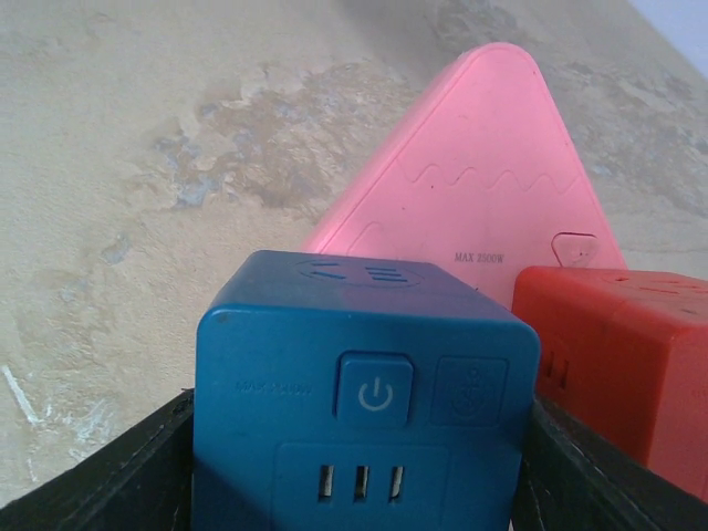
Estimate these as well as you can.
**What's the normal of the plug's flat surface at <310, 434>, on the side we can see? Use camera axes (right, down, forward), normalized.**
x=0.10, y=0.15, z=-0.98

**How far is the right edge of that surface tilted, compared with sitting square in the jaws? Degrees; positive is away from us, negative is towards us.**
7

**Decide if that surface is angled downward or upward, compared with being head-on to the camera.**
down

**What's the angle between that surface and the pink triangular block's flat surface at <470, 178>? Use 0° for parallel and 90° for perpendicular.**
2 deg

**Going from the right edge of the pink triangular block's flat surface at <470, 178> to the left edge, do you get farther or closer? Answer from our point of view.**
closer

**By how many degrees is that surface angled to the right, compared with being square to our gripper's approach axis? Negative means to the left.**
8

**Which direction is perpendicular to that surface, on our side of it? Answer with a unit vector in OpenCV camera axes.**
x=0.12, y=0.16, z=-0.98

